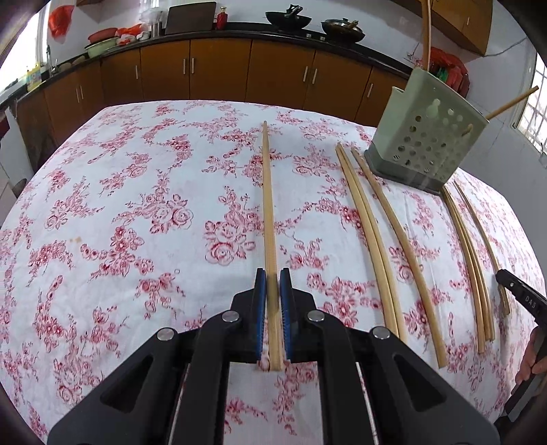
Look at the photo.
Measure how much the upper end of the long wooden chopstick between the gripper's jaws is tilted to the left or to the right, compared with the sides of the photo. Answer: 3° left
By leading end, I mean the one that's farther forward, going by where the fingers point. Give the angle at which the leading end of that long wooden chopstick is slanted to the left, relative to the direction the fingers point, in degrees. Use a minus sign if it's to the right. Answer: 3
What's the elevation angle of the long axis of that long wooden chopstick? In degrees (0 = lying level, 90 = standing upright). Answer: 1°
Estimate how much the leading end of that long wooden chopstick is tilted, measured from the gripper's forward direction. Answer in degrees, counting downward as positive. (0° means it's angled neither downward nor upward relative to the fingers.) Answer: -35
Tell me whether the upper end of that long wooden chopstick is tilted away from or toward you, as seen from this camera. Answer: away
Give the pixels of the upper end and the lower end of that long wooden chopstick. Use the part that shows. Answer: x=264, y=121 and x=277, y=371
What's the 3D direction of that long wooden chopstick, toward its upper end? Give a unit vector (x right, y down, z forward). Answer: x=-0.05, y=-0.77, z=0.63
